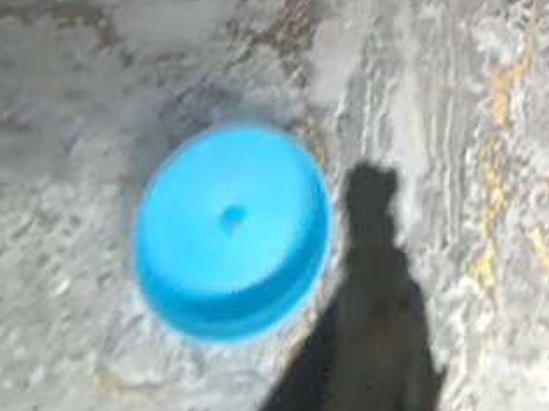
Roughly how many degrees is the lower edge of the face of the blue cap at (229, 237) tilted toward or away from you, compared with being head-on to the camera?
13 degrees away

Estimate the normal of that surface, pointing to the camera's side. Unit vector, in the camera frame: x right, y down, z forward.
[0.01, 0.20, -0.98]

